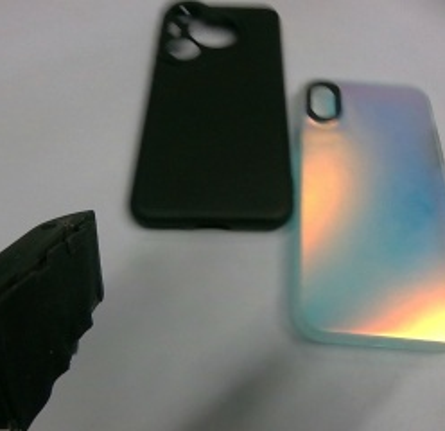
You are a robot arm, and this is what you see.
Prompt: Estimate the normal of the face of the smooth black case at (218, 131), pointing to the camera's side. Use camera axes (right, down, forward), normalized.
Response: x=-0.01, y=-0.49, z=-0.87

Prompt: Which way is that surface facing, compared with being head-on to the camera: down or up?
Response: Up.

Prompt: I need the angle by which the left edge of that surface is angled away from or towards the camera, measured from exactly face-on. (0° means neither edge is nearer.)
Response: 1 degree away from the camera.

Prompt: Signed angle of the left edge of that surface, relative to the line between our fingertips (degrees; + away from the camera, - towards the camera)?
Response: -2

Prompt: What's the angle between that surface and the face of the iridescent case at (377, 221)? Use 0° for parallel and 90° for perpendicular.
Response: 1 degree.

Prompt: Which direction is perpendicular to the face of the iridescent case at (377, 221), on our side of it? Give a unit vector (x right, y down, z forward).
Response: x=-0.01, y=-0.50, z=-0.86

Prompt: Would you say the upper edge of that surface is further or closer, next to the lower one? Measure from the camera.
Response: Further.

